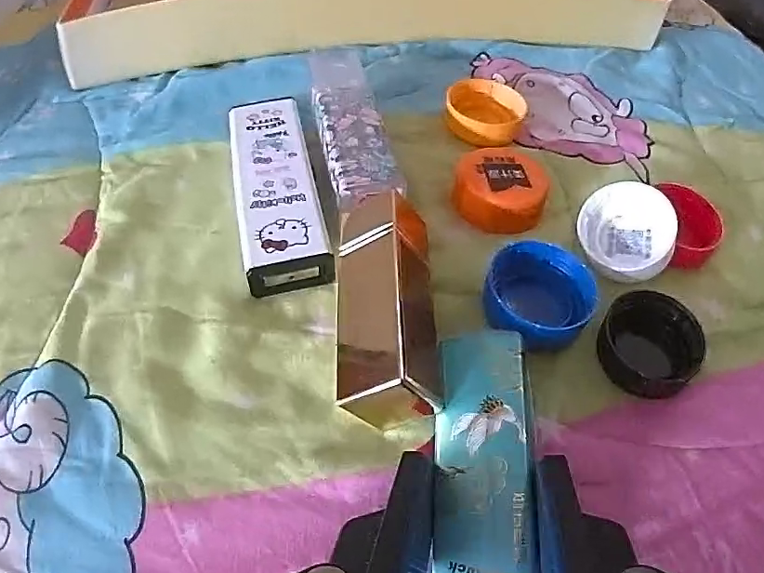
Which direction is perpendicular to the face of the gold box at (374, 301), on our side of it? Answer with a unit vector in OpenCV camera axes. x=-0.53, y=-0.50, z=-0.68
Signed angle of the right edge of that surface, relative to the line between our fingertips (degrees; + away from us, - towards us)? -24
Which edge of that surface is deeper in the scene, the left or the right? left
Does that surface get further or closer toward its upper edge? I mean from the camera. further
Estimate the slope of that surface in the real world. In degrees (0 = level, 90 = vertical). 34°
